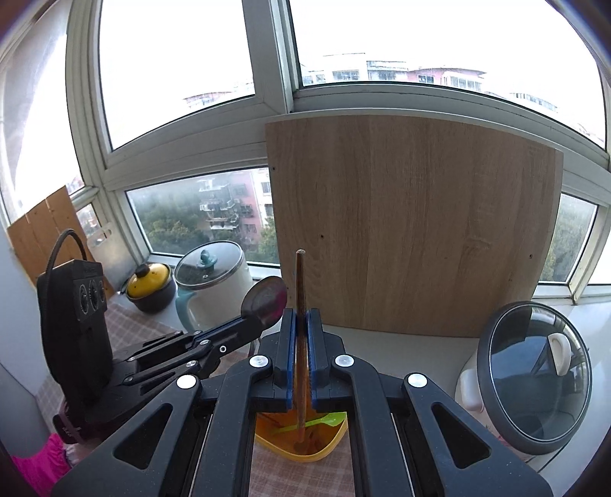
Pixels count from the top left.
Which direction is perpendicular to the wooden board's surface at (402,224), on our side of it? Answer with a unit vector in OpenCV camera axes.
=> [-0.32, 0.41, -0.85]
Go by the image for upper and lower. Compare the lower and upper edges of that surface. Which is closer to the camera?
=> upper
